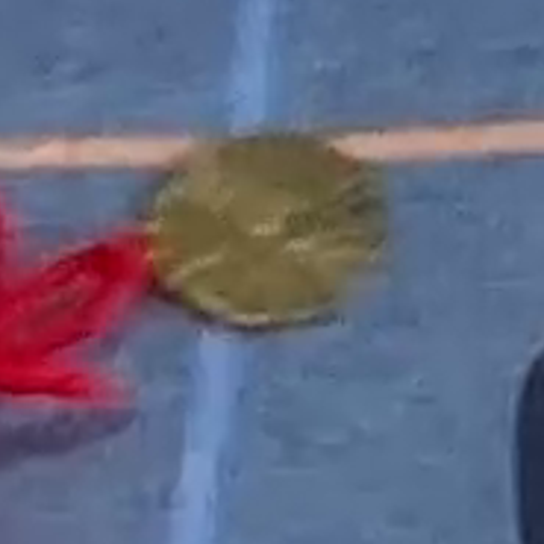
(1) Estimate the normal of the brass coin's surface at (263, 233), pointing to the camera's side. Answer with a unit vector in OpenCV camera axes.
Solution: [-0.10, -0.55, -0.83]
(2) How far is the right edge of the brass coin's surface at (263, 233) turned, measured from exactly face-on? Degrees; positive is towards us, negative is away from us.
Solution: 7
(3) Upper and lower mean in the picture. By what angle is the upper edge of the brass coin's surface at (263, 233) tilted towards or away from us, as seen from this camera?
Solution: 35° away.
